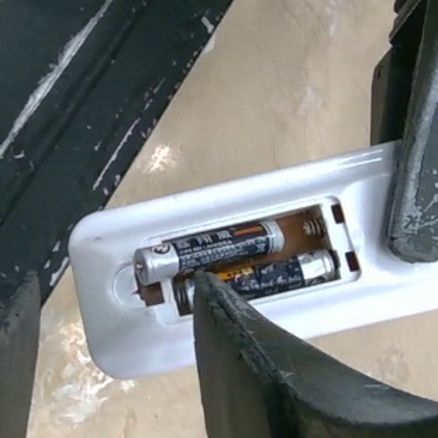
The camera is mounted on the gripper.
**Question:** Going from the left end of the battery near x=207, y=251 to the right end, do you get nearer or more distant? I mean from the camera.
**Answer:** more distant

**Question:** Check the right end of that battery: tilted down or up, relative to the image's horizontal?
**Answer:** up

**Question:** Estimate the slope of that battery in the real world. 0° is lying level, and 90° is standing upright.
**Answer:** 9 degrees

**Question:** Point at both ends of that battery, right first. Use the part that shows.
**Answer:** x=283, y=233 and x=134, y=269

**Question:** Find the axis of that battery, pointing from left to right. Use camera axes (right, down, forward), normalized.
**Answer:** [0.95, -0.23, 0.22]

